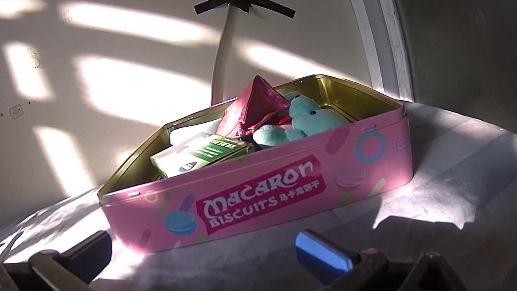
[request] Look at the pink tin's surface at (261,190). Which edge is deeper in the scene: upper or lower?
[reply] The lower edge
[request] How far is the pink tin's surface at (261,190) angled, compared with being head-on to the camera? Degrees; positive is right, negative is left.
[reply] 4
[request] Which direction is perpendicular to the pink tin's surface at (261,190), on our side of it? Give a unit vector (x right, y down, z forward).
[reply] (0.06, 0.33, -0.94)
